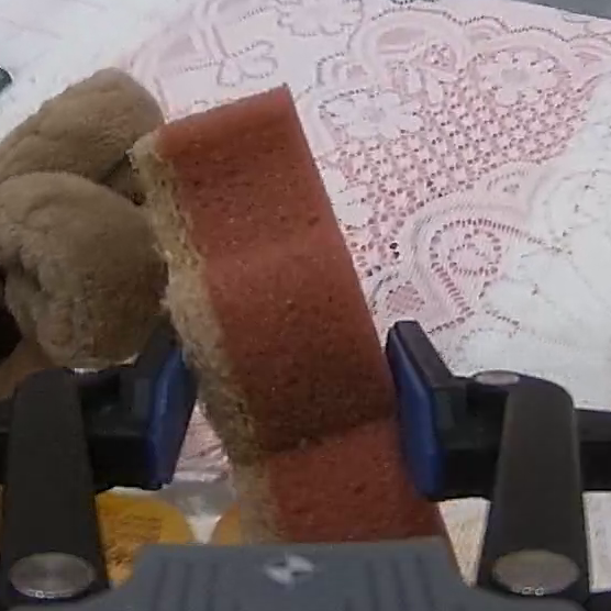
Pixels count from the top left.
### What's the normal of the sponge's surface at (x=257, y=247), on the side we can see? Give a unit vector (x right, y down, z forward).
[0.04, -0.07, -1.00]

